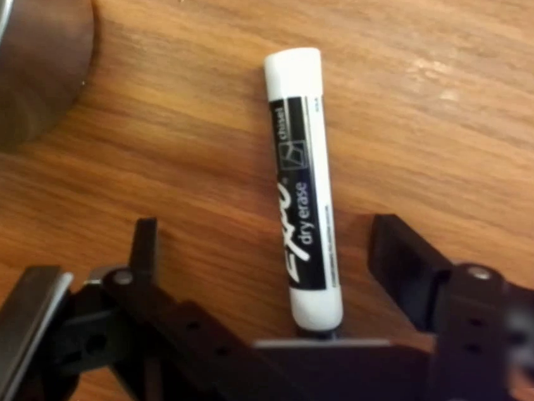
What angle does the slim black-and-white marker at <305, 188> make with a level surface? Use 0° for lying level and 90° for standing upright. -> 1 deg
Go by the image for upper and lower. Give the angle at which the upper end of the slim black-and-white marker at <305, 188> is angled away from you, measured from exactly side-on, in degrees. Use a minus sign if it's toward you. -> -5
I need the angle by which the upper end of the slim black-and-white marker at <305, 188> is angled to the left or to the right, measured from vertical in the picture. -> 4 deg left
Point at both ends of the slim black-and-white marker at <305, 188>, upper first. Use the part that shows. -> <294, 48> and <316, 331>
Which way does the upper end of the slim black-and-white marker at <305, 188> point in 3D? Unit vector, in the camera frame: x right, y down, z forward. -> (-0.08, -0.99, -0.10)
